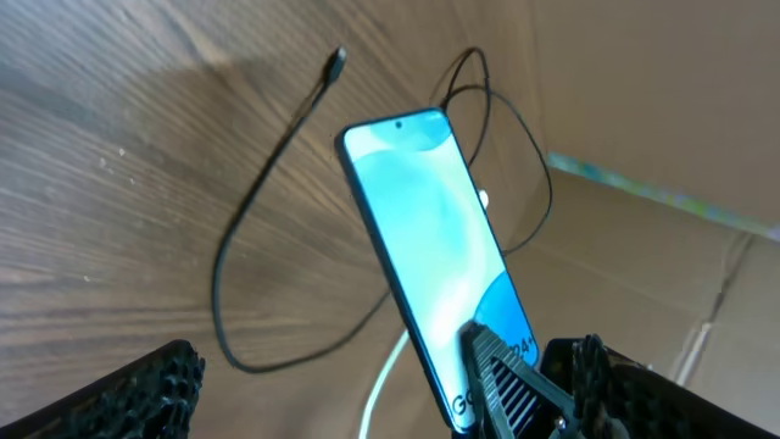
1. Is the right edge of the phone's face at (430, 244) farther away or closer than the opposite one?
Farther away
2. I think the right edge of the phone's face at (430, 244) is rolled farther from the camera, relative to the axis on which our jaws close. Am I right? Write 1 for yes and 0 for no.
1
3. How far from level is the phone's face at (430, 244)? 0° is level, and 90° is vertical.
42 deg
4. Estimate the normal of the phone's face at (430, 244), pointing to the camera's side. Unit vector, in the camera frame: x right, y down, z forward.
(0.52, -0.19, -0.83)
